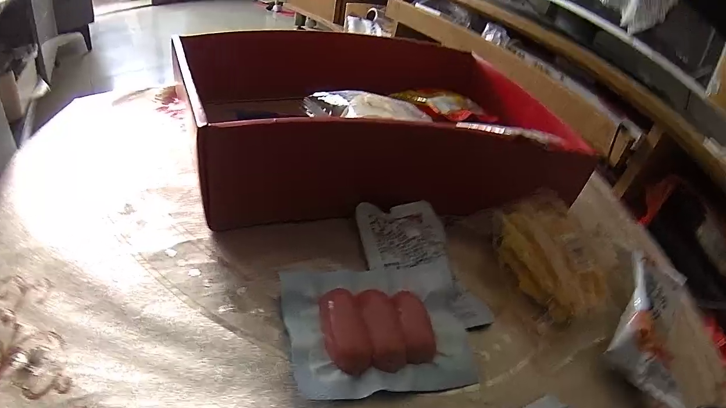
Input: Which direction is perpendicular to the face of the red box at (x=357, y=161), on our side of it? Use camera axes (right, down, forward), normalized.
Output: [0.37, 0.61, -0.70]
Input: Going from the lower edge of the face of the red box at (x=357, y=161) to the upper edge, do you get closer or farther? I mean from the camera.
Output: closer
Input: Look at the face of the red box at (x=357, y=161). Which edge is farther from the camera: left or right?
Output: the right edge
